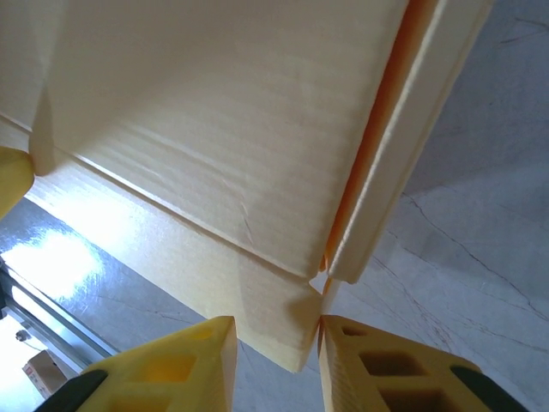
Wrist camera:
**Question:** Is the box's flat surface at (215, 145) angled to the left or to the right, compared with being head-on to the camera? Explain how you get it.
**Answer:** Normal (right, down, forward): (-0.44, 0.35, -0.83)
Result: Left

